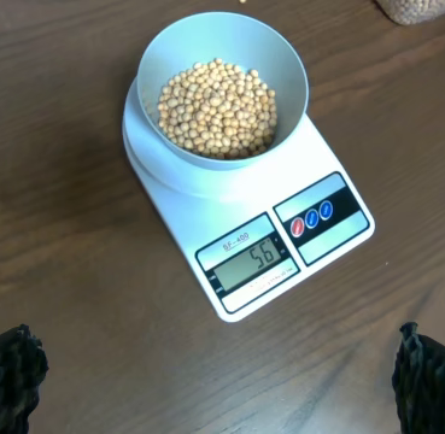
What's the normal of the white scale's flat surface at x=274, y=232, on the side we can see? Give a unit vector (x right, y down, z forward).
[0.15, -0.17, -0.97]
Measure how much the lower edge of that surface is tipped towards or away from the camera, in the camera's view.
Towards the camera by 8°.
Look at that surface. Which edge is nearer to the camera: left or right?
The left edge.
